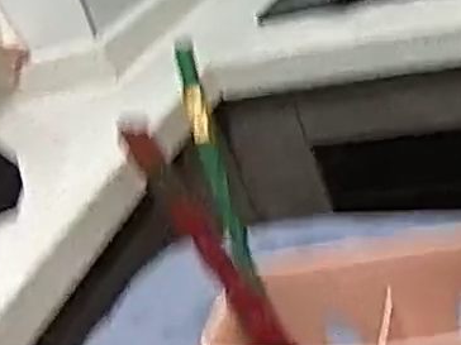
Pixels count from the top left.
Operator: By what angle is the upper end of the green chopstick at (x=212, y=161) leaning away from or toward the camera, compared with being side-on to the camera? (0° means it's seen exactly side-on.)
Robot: 3 deg toward
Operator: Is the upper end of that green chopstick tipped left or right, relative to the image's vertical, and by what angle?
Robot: 16 deg left
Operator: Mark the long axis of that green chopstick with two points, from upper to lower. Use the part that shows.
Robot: (x=179, y=41) and (x=248, y=280)
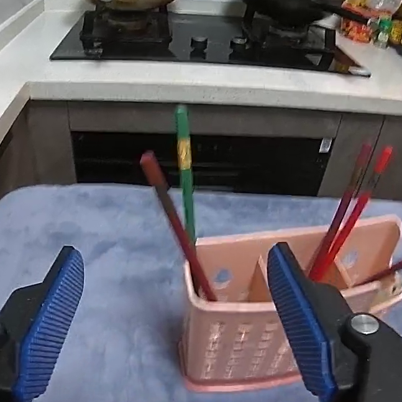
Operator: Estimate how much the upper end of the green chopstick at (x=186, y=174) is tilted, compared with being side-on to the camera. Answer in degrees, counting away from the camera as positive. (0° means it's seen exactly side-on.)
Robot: -18
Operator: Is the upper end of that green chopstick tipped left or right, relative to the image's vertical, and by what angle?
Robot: 4 deg left
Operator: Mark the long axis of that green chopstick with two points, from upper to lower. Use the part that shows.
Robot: (x=180, y=105) and (x=191, y=244)
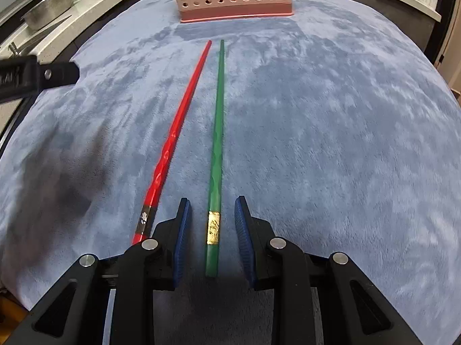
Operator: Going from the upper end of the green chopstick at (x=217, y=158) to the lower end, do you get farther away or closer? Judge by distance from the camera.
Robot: Closer
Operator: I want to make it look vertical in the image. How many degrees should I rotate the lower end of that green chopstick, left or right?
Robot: Turn it 3 deg right
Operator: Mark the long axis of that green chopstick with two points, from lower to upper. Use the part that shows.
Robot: (x=210, y=277) and (x=222, y=39)
